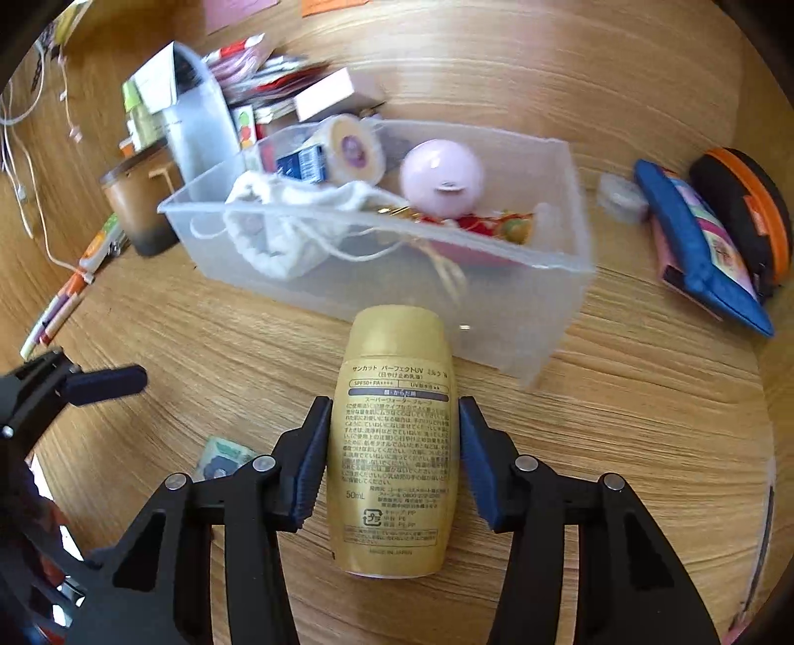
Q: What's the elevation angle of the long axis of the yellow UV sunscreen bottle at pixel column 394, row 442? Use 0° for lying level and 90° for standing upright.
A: 10°
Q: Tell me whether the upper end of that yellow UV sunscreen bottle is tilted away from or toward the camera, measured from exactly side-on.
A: away from the camera
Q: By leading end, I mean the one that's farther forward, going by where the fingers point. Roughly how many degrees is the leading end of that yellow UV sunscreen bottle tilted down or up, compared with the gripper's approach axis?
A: 47° up
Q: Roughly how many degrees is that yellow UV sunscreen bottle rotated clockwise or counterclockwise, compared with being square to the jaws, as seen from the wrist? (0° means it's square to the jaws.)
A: 2° clockwise
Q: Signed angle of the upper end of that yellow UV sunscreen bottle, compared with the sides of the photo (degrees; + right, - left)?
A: 2
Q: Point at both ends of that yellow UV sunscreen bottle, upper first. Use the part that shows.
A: column 397, row 305 and column 390, row 577
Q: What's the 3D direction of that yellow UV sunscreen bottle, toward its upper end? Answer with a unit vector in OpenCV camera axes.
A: [0.02, -0.87, 0.50]
